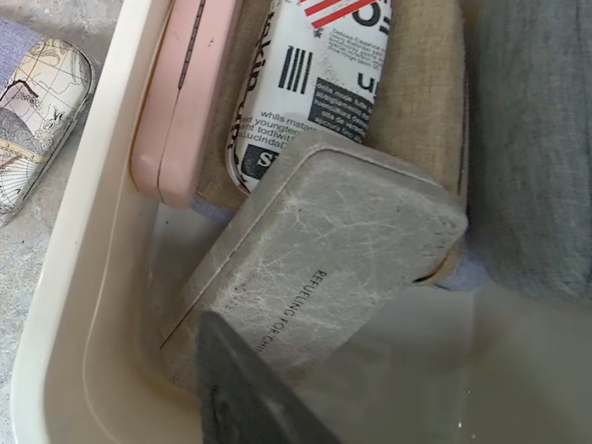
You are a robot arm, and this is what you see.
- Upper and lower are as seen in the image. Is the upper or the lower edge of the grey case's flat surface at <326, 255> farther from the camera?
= lower
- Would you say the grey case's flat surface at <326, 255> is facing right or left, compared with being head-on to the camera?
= right
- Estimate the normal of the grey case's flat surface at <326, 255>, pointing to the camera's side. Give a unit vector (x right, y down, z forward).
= [0.20, 0.57, -0.80]
